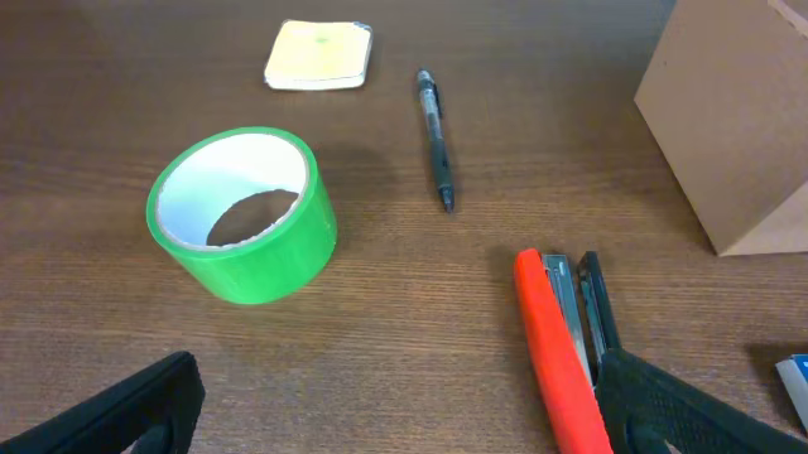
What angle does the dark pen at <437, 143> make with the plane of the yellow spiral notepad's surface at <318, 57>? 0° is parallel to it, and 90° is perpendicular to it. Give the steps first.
Ends: upper <424, 68>; lower <448, 212>
Axis, lower to upper (right, down, forward): [-0.07, -0.81, 0.58]
Other normal: [-0.08, -0.55, -0.83]
Result: 2°
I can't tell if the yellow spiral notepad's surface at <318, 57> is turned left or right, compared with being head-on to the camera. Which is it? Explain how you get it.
Normal (right, down, forward): [-0.08, -0.55, -0.83]
Result: Left
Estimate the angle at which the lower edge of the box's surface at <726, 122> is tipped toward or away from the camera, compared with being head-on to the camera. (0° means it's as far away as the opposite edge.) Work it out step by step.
Normal (right, down, forward): [-1.00, 0.08, 0.04]
Result: Away by 1°
